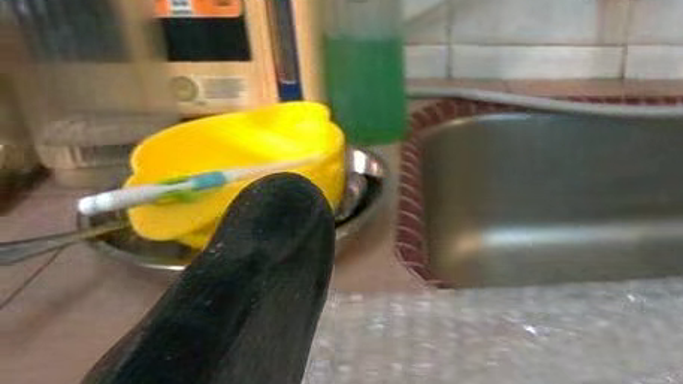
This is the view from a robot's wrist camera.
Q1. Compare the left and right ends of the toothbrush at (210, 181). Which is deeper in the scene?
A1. right

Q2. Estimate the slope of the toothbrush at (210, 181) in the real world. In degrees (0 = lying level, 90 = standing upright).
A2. 14 degrees

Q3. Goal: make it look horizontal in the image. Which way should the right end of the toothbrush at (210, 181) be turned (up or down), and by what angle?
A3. turn it 12 degrees down

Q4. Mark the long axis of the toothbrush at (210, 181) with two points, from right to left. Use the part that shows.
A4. (325, 156) and (78, 209)

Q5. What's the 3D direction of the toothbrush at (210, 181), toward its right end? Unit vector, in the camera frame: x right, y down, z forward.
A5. x=0.62, y=-0.19, z=0.76

